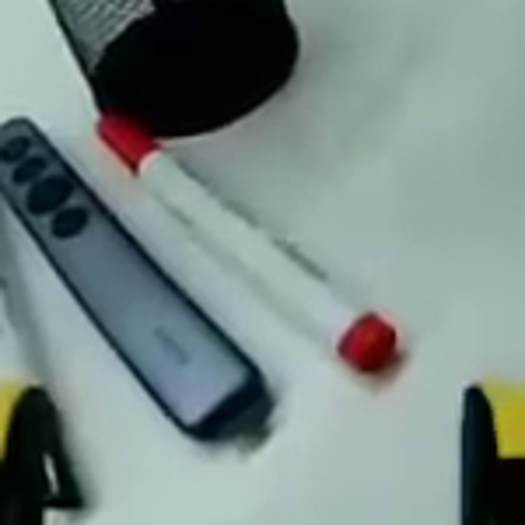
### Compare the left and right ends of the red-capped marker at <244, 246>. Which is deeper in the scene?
the left end

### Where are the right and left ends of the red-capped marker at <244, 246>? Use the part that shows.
<390, 367> and <101, 118>

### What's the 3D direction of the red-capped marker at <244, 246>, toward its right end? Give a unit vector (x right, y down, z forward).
[0.63, 0.54, -0.56]

